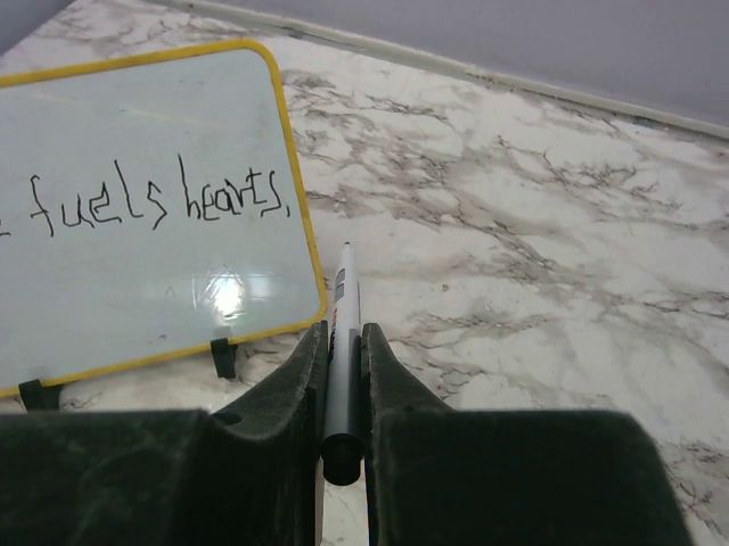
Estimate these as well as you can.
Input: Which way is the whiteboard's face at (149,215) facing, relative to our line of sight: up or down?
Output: down
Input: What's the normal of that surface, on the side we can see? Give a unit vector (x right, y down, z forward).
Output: (0.17, 0.37, -0.91)
